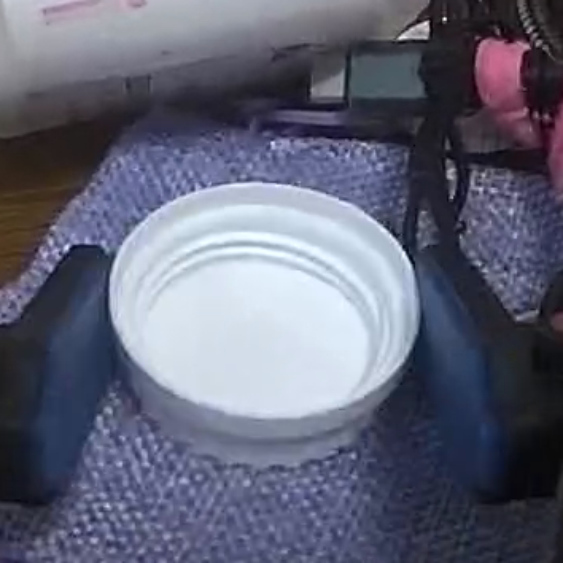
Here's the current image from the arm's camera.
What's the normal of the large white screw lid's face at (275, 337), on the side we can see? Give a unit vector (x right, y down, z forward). x=0.01, y=-0.39, z=-0.92
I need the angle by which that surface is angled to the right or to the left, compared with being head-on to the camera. 1° right
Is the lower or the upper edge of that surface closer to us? Lower
